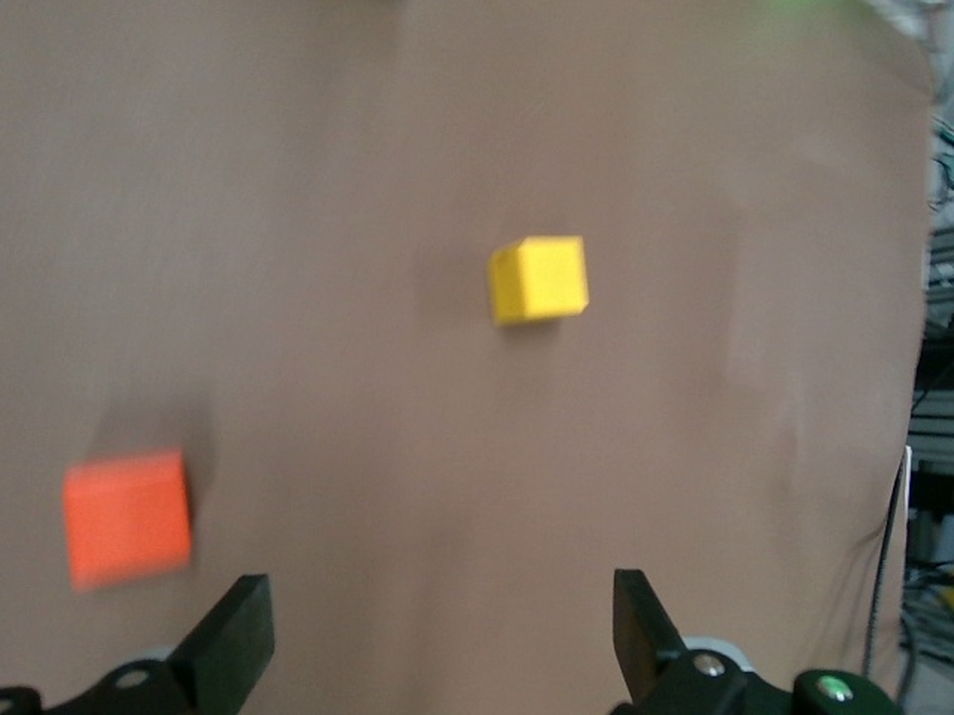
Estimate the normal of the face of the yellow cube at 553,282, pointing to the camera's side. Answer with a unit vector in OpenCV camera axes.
[0.45, -0.09, -0.89]
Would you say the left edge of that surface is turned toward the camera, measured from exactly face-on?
Yes
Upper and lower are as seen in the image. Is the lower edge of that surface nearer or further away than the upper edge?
Nearer
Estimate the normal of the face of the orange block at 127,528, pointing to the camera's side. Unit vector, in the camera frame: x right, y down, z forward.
[0.43, -0.06, -0.90]
